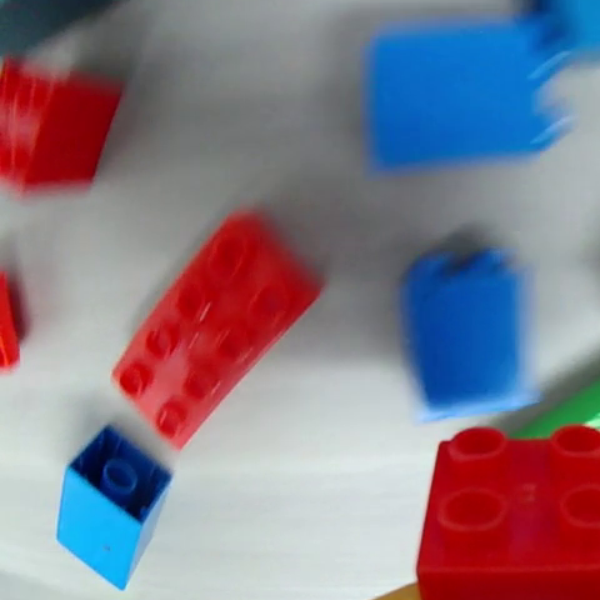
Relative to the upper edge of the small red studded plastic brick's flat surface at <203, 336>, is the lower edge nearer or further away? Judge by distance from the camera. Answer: Further away
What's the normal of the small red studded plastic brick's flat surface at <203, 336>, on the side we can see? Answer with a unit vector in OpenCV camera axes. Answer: x=-0.11, y=0.17, z=-0.98
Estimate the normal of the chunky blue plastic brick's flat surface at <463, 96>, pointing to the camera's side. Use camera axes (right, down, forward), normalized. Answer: x=-0.19, y=0.17, z=-0.97
